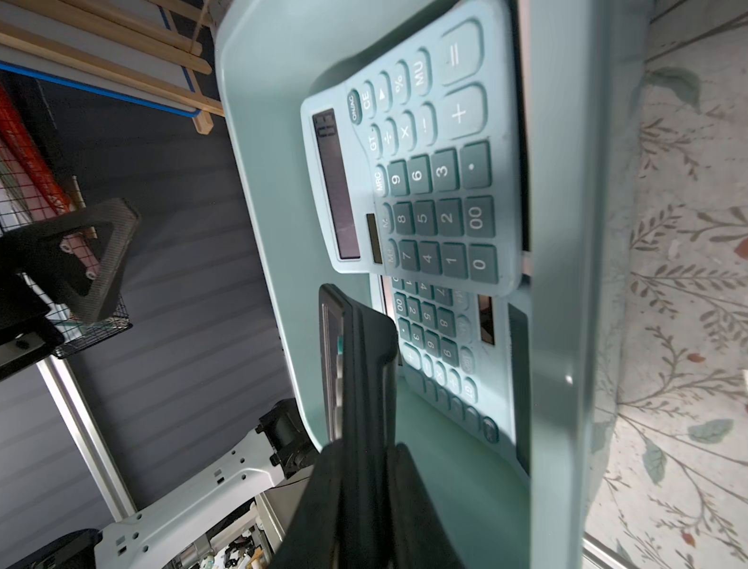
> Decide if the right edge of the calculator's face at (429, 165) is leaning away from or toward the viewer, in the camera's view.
Toward the viewer
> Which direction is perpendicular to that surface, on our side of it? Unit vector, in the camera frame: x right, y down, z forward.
x=-0.76, y=0.32, z=-0.56
